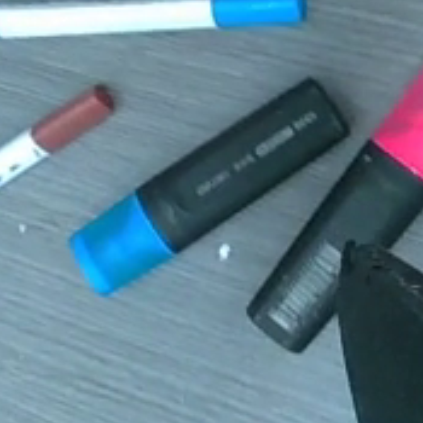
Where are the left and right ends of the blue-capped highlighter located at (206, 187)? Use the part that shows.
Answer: (84, 274) and (329, 98)
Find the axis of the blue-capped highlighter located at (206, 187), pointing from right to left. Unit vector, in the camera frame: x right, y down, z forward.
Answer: [-0.80, 0.57, 0.20]
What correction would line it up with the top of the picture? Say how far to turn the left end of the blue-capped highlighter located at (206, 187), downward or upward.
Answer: Turn it 36 deg up
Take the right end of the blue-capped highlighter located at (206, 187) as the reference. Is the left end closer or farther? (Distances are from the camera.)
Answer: Farther
